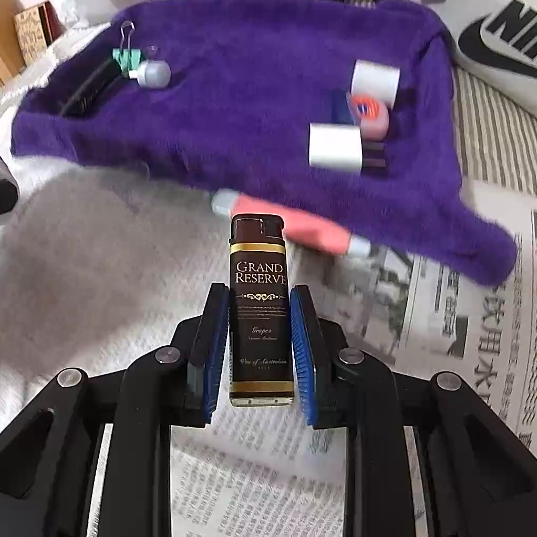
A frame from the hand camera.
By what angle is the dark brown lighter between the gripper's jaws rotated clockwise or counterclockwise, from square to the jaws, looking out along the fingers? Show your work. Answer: Ends: upper x=253, y=213; lower x=266, y=405
Axis, lower to upper (right, down, forward): (-0.07, -0.95, 0.31)
Fingers: (-0.03, -0.42, 0.91)
Result: 5° counterclockwise
